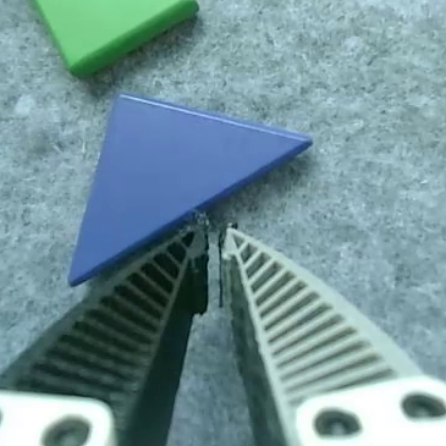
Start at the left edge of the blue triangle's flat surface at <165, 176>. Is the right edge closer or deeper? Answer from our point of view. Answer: Closer
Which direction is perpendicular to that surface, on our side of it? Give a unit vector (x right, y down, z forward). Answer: x=-0.12, y=0.02, z=-0.99
